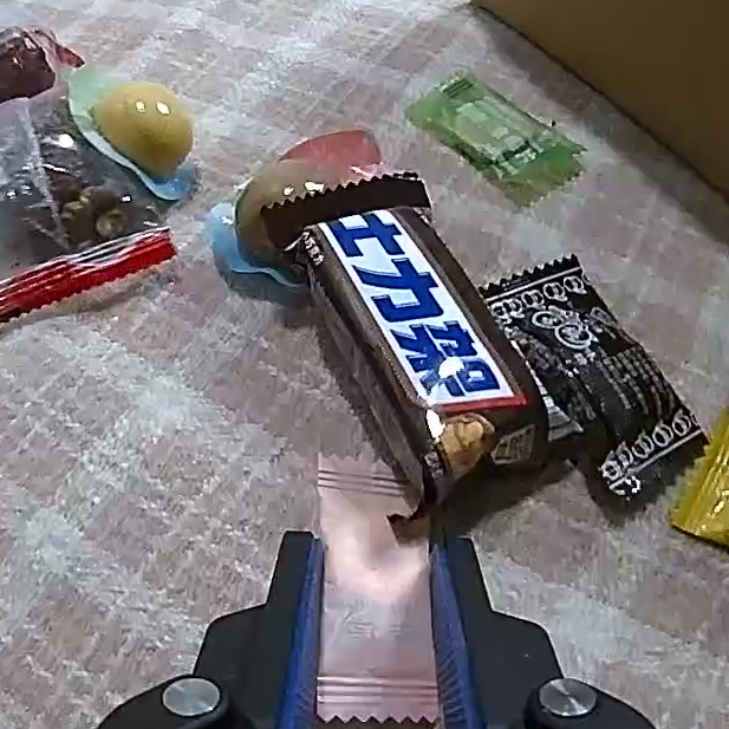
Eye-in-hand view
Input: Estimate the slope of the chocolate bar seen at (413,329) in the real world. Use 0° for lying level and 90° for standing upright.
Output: 1°
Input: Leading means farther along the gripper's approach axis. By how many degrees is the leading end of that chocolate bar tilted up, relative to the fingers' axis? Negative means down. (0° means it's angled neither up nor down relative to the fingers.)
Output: 42
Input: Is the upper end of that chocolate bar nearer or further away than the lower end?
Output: further away
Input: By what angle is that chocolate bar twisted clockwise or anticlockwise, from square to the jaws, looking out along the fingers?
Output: anticlockwise by 29°
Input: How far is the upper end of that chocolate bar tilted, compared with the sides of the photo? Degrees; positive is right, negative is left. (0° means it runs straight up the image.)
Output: -27
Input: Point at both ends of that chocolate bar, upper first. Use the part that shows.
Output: (330,170) and (493,490)
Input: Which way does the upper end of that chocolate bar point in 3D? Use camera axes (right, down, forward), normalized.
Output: (-0.35, -0.78, 0.52)
